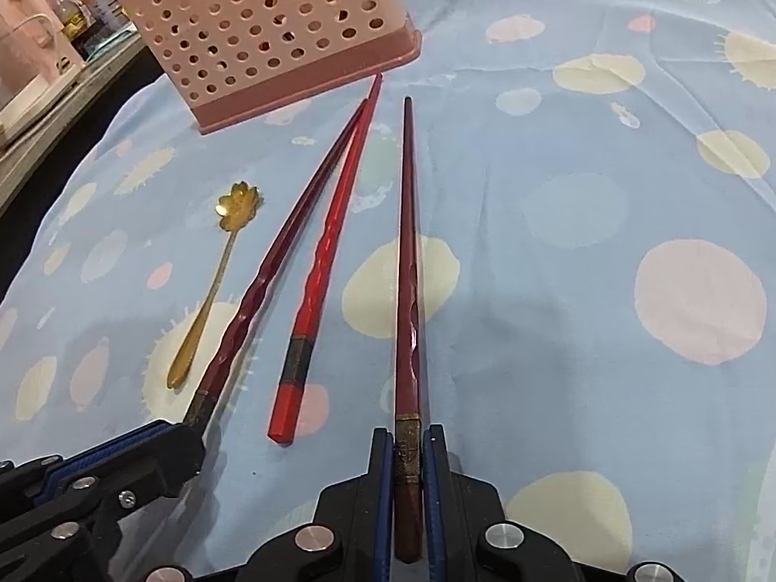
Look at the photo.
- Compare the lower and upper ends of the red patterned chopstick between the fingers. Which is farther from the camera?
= The upper end
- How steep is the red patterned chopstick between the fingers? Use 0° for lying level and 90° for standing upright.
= 5 degrees
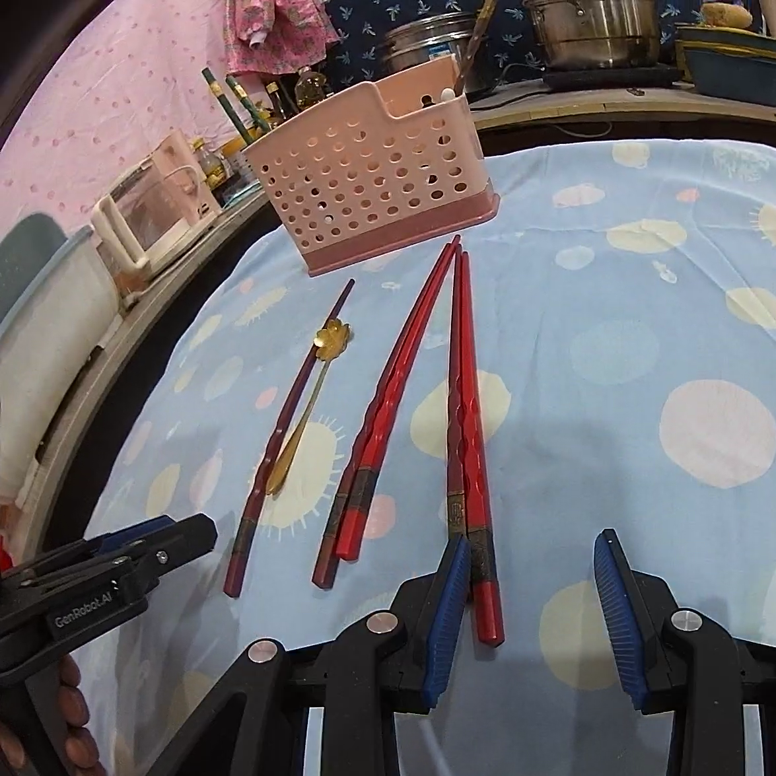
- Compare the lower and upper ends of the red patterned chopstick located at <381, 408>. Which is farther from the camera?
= The upper end
